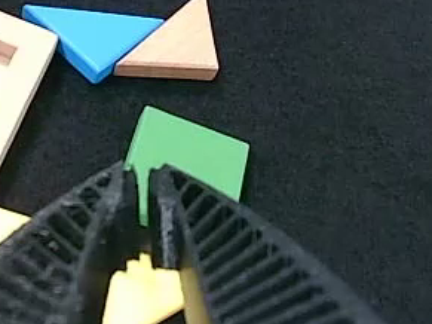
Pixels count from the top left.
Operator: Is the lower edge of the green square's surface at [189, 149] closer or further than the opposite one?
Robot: Closer.
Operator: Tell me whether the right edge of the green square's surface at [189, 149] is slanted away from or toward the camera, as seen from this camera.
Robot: Away from the camera.
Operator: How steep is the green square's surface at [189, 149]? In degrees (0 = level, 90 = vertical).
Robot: 1 degree.
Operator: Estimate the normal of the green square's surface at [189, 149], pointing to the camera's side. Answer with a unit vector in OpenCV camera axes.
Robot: (0.33, -0.38, -0.87)
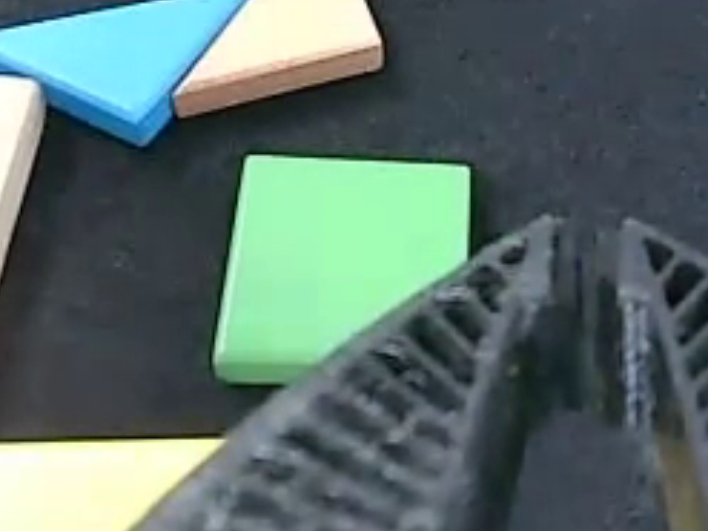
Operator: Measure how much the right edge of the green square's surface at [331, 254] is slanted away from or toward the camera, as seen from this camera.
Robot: Toward the camera by 5 degrees.
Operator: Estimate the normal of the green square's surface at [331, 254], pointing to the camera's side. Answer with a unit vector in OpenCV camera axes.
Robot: (-0.07, -0.42, -0.91)
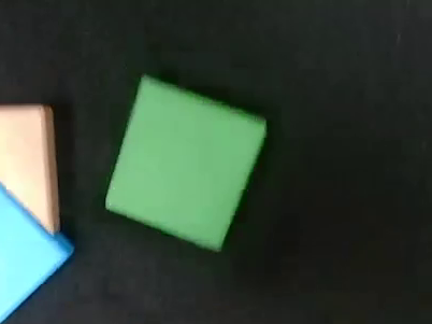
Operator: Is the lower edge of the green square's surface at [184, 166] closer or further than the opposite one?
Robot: Further.
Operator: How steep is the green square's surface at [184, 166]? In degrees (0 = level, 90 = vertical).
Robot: 3 degrees.
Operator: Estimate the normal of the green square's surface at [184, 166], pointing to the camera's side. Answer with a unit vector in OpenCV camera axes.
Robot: (0.00, 0.24, -0.97)
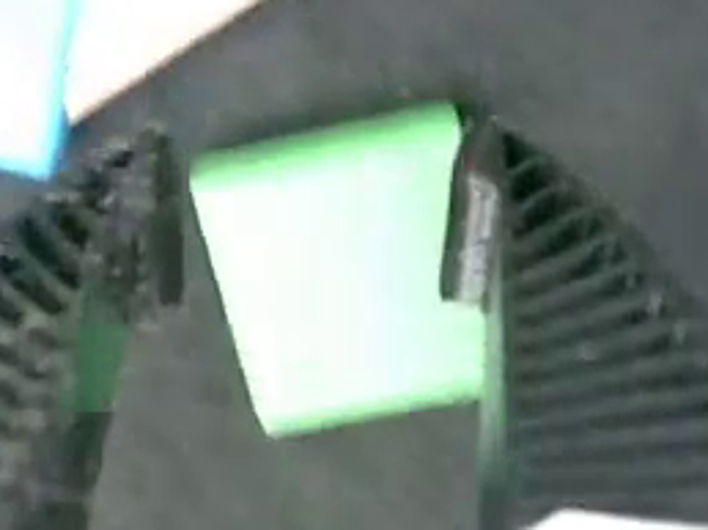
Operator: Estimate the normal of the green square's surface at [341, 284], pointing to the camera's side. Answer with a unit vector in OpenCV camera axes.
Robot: (-0.07, 0.43, -0.90)
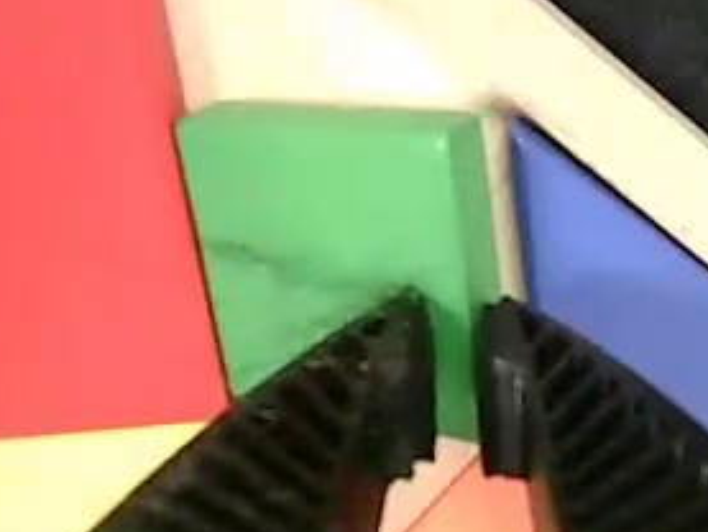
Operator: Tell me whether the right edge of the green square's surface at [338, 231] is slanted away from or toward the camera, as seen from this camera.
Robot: Toward the camera.
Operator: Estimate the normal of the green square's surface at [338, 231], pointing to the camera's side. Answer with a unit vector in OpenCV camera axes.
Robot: (-0.32, 0.47, -0.82)
